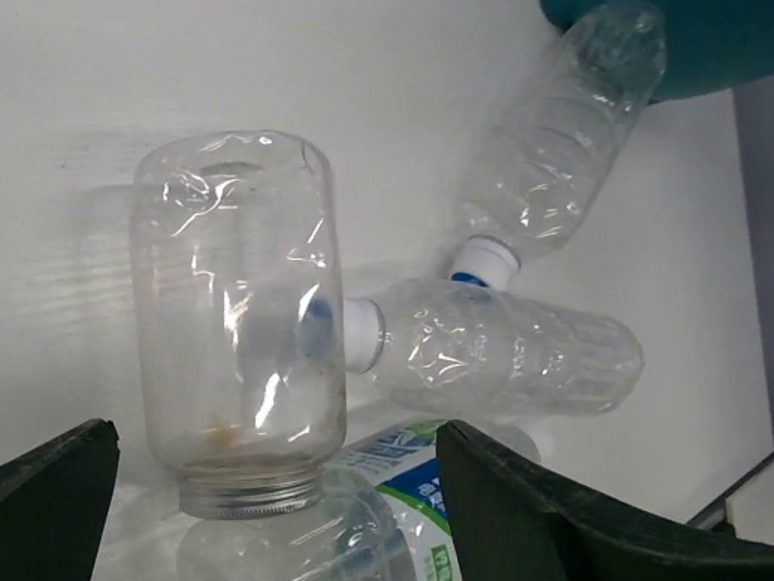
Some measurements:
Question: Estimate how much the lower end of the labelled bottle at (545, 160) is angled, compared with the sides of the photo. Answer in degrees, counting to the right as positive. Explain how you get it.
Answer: Ends: lower (467, 286); upper (644, 1)
Result: -32

